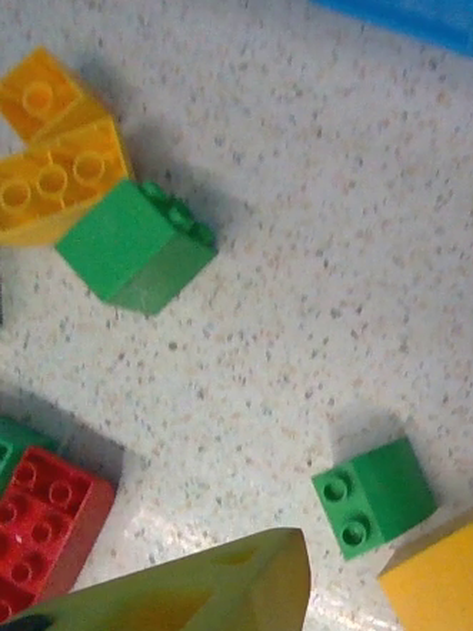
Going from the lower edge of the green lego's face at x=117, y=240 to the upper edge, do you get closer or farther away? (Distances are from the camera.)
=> farther away
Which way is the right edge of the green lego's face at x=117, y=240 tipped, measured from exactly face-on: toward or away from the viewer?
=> toward
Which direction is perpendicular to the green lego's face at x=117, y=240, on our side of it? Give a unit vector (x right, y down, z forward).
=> x=-0.43, y=-0.15, z=-0.89
